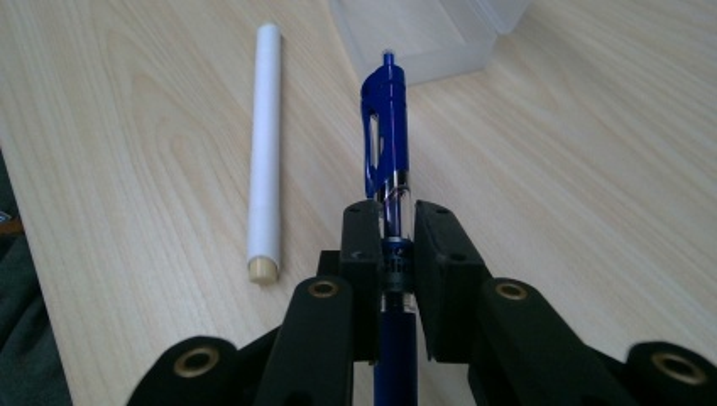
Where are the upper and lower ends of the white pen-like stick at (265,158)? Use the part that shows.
(268,23) and (263,283)
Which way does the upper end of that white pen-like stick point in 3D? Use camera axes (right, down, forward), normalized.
x=-0.10, y=-0.88, z=0.46
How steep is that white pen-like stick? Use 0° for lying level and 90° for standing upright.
0 deg.
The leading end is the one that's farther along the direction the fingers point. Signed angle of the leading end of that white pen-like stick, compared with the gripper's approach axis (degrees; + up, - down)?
44
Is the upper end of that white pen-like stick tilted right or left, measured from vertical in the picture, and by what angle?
Right by 1 deg.
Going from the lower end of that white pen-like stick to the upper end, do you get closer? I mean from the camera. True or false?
False.
